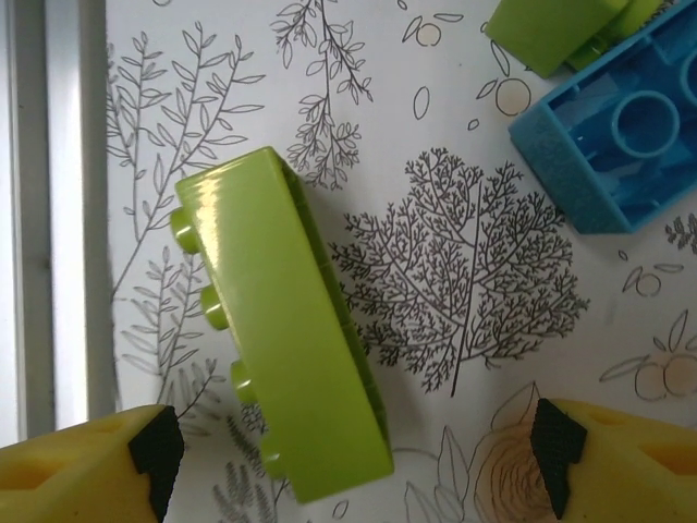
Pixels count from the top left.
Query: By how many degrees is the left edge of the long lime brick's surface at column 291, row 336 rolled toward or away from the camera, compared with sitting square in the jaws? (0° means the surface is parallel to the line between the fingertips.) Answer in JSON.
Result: {"direction": "away", "degrees": 1}
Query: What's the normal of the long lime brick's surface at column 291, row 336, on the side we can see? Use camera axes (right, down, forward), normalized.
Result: [-0.02, 0.03, -1.00]
